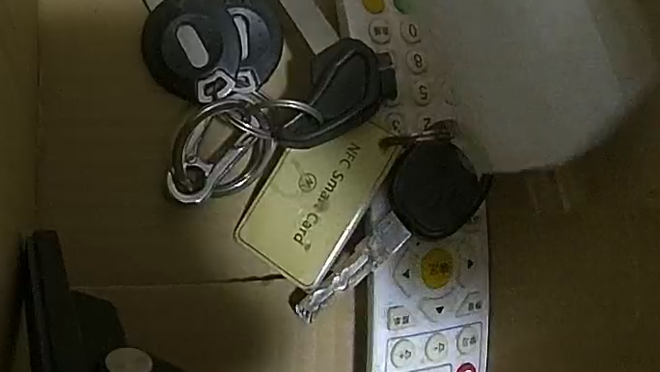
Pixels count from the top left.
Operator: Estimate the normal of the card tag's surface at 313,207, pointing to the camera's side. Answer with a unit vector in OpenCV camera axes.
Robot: x=0.09, y=-0.05, z=-0.99
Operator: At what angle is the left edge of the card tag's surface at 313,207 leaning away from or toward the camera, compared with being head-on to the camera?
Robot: 4° toward
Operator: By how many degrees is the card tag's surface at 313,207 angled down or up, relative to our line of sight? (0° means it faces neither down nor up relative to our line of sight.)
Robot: 1° up
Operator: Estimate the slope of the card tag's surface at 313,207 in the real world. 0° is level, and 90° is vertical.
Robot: 14°
